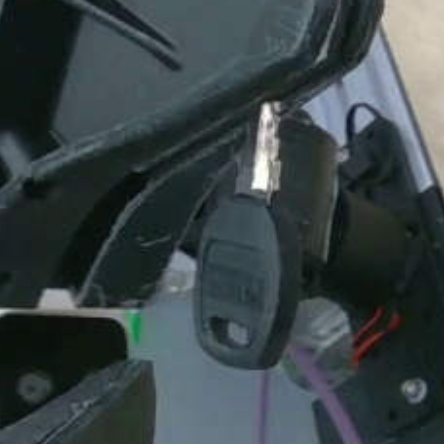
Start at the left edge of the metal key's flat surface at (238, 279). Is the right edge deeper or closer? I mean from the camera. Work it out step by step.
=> Normal (right, down, forward): [-0.78, -0.03, -0.63]
Result: Closer.
